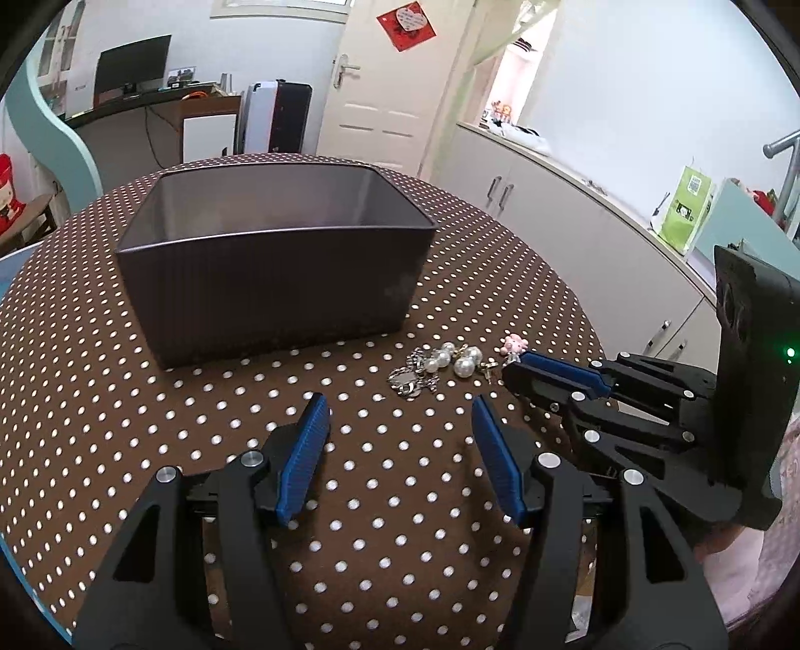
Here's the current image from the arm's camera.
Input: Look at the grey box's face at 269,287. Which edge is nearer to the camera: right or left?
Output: the left edge
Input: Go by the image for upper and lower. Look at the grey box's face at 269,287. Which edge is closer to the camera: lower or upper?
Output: the upper edge
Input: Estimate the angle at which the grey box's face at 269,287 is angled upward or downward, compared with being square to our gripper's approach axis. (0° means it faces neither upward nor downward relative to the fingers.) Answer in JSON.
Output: {"direction": "down", "degrees": 35}
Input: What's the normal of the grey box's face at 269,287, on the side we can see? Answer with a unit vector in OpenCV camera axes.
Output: (0.42, 0.71, -0.57)
